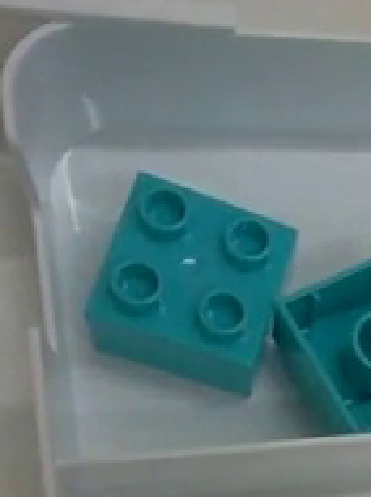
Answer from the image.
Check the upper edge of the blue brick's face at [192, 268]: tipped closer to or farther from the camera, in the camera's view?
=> Farther.
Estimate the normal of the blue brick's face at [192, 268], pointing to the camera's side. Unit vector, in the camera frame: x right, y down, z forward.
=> (-0.03, -0.41, -0.91)
